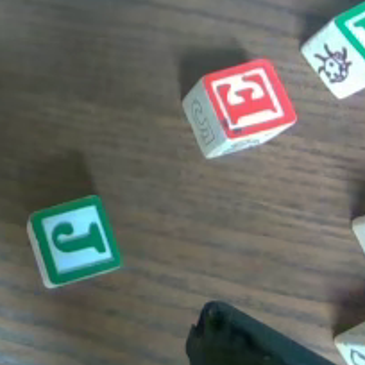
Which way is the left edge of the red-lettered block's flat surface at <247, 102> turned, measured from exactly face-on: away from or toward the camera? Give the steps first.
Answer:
Normal (right, down, forward): [0.25, -0.21, -0.94]
Result: toward the camera
